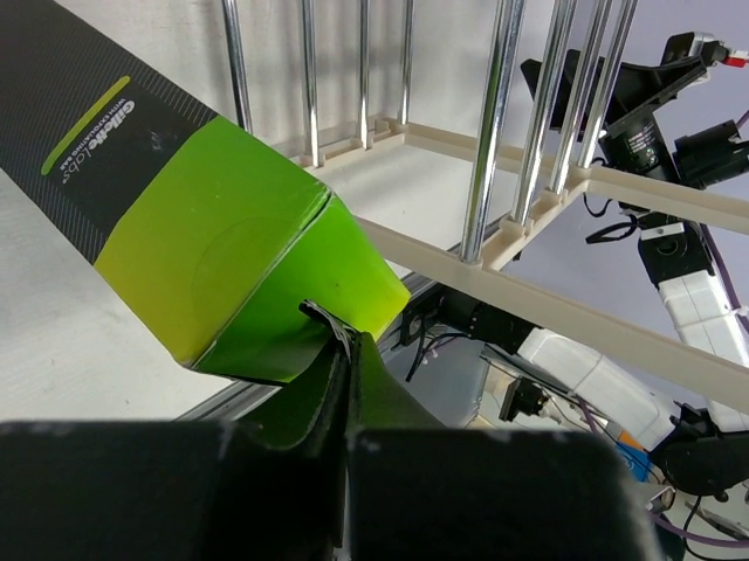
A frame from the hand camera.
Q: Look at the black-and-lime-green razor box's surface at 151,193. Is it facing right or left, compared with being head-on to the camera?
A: Left
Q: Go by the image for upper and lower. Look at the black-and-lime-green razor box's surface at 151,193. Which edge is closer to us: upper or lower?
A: The lower edge
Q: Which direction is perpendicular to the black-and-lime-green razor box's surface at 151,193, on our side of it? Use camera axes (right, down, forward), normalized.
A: (-0.19, -0.26, -0.95)
